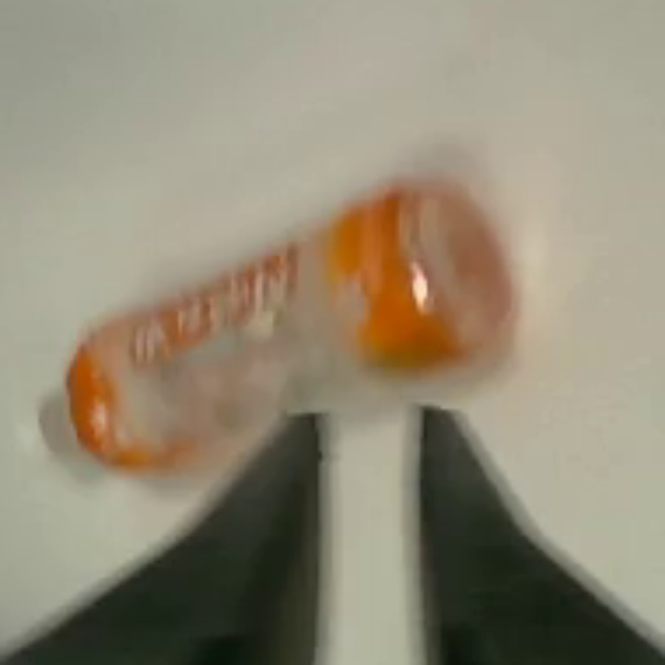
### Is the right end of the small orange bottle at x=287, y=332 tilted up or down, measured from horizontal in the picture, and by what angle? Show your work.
Ends: right x=496, y=238; left x=72, y=429
Result: 24 degrees up

